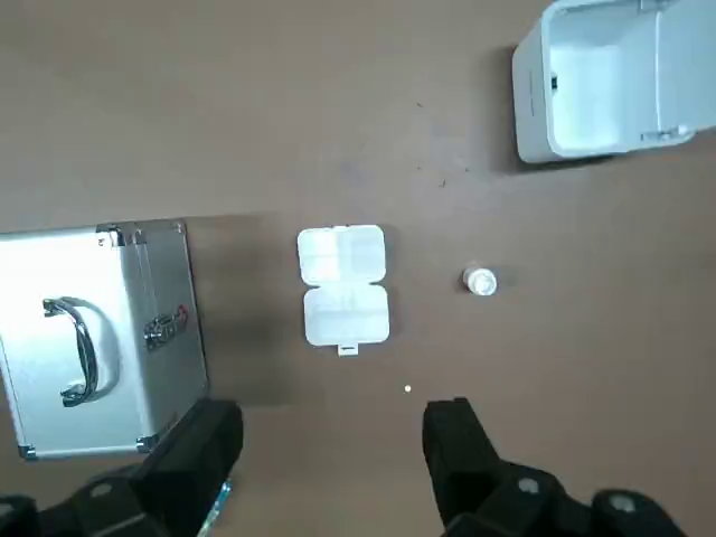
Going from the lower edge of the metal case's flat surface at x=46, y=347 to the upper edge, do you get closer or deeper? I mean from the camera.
closer
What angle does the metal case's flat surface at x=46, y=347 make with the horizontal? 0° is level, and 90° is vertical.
4 degrees
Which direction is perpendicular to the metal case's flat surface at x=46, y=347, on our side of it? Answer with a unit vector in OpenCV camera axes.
[0.01, 0.13, -0.99]
